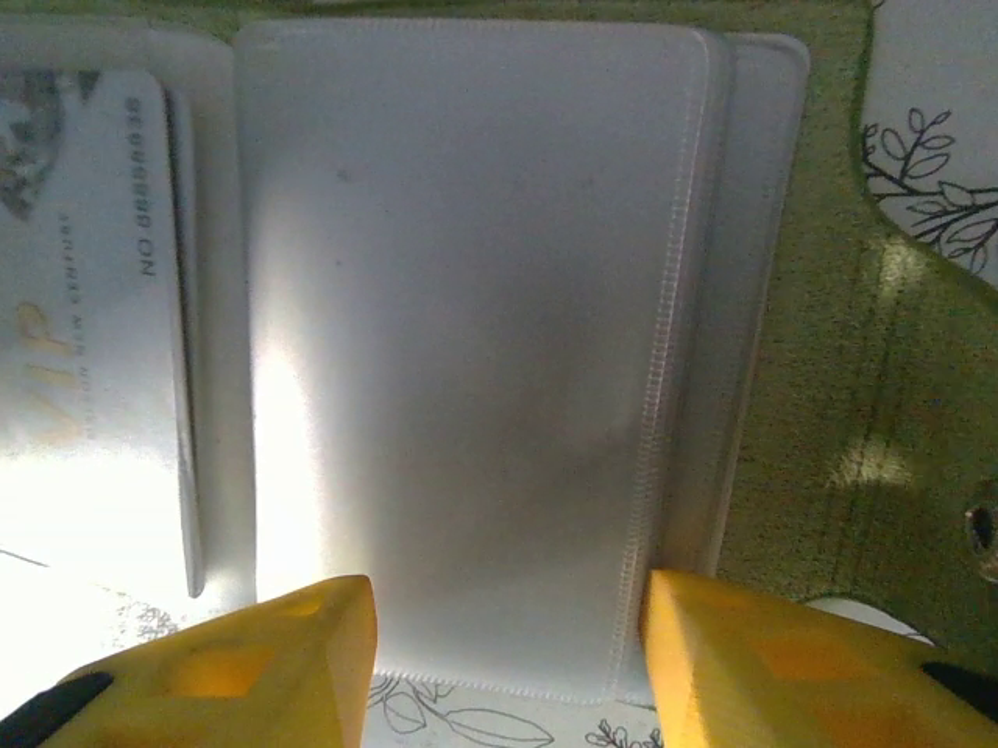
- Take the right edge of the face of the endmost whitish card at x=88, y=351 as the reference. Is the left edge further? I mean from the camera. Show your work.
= Normal (right, down, forward): [-0.25, 0.28, -0.93]
Result: Yes
